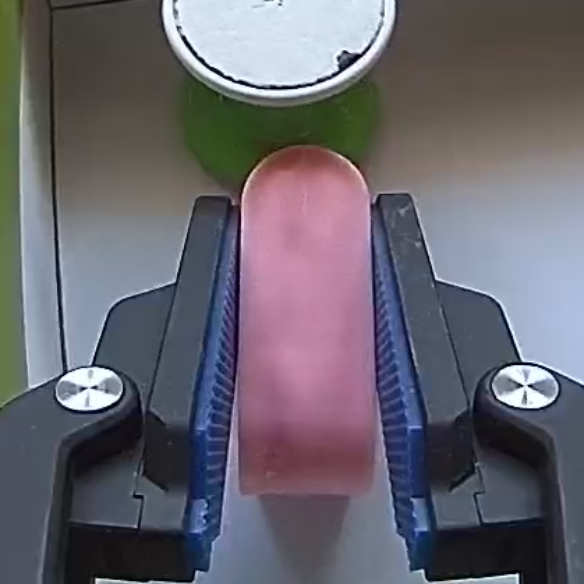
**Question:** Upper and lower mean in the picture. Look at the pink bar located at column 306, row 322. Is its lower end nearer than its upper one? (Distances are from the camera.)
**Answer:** yes

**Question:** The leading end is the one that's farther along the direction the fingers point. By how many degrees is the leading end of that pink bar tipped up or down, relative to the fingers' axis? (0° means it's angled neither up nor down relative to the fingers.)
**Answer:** 42° up

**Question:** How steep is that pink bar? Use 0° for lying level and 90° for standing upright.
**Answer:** 6°

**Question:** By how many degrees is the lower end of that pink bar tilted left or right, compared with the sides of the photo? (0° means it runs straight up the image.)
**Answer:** 1° left

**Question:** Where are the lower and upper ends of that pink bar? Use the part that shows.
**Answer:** column 304, row 497 and column 307, row 145

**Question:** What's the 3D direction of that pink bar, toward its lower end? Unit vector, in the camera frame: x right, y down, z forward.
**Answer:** x=-0.01, y=0.97, z=-0.23

